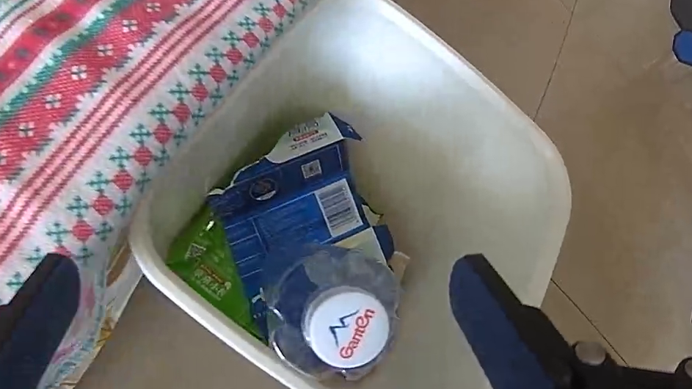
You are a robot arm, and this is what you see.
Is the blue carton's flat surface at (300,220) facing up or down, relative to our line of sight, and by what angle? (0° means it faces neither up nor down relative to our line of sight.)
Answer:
Down by 5°.
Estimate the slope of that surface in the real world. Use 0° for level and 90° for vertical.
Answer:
20°.
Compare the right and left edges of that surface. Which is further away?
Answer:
Right.
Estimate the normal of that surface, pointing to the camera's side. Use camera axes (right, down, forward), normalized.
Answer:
(0.30, 0.03, -0.95)
